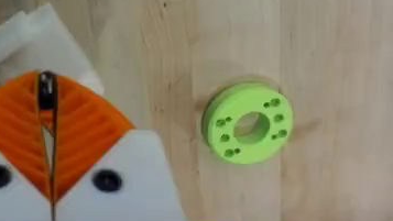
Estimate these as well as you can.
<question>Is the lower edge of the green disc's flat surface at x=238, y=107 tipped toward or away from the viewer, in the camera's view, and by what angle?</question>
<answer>Away from the viewer by 27°</answer>
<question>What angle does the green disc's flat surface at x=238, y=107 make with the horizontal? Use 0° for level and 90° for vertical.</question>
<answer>1°</answer>
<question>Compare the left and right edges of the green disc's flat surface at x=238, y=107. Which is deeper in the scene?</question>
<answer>The right edge</answer>
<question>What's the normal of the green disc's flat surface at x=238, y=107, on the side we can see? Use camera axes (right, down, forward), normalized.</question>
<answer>(0.37, 0.41, -0.83)</answer>
